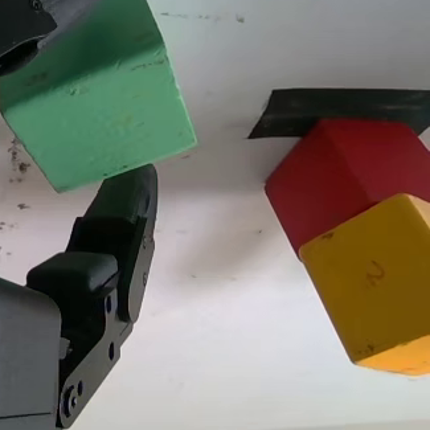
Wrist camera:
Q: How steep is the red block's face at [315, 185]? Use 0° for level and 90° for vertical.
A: 89°
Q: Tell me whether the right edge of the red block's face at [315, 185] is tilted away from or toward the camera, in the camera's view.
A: toward
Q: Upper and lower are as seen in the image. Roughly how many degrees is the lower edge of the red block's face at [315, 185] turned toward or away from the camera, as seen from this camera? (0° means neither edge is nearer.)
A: toward by 6°
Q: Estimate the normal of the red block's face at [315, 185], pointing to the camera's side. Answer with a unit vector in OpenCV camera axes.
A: x=-0.86, y=-0.05, z=-0.51
